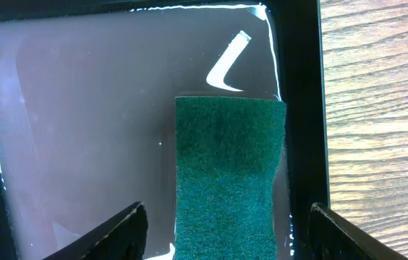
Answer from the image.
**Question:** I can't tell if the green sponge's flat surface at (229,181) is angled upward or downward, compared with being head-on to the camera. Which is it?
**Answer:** Downward.

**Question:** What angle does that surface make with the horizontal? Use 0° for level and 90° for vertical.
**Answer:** 3 deg.

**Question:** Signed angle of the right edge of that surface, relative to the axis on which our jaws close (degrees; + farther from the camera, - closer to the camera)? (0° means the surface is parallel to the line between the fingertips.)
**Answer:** 3

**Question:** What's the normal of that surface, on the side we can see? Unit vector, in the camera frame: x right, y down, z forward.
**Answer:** (-0.05, 0.10, -0.99)

